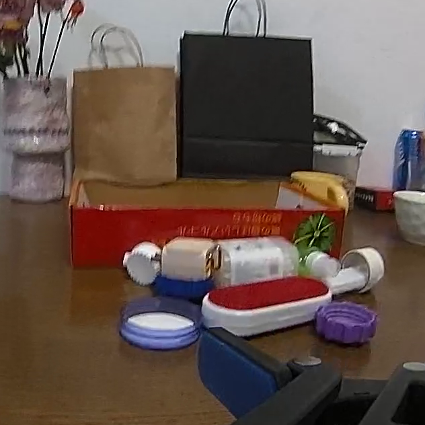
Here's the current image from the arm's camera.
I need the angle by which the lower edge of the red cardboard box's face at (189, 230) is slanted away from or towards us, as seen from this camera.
15 deg away from us.
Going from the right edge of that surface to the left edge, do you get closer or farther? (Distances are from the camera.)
Closer.
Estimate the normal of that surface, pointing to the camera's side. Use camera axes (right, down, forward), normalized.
x=0.19, y=0.22, z=-0.96
